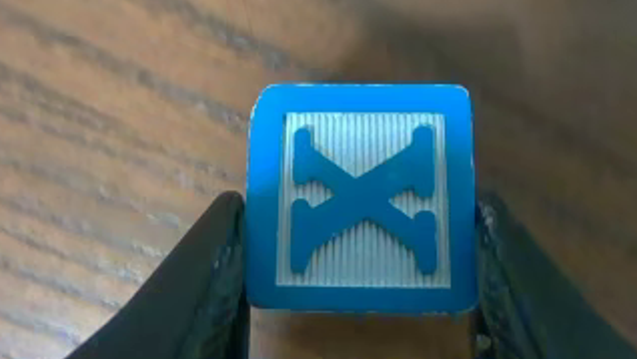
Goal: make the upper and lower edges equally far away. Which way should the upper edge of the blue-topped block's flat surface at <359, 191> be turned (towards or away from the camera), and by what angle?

Turn it 1° towards the camera

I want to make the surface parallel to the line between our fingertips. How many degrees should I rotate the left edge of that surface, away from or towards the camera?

Turn it 1° towards the camera

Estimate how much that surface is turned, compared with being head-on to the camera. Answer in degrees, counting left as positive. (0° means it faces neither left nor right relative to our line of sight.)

1

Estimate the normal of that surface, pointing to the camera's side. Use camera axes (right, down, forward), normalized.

[-0.07, -0.04, -1.00]

